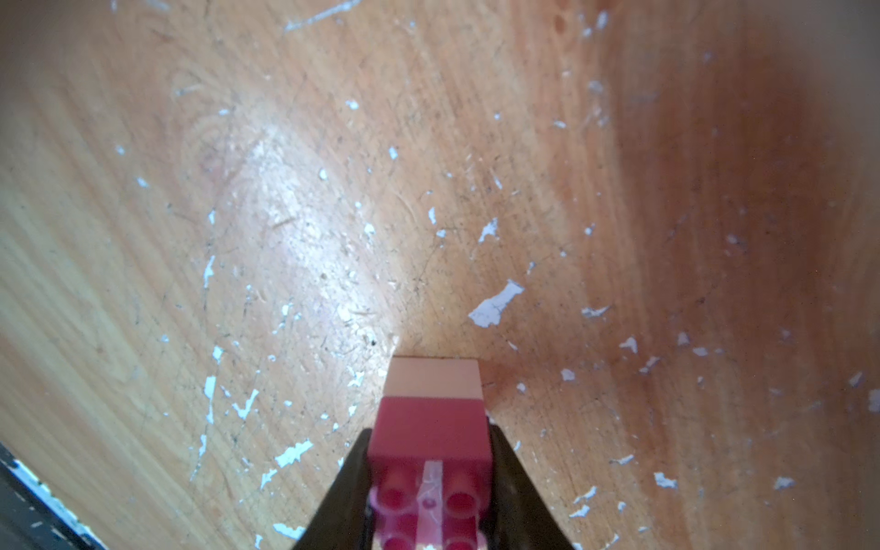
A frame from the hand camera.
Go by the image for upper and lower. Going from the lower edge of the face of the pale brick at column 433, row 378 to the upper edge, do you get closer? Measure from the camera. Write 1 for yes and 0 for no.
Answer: 0
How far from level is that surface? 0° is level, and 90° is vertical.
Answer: 77°
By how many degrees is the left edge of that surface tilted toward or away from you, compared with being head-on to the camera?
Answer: 1° away
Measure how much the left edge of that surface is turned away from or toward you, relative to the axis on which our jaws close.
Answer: 1° away
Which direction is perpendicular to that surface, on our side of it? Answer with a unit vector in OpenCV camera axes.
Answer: (-0.01, -0.82, -0.57)
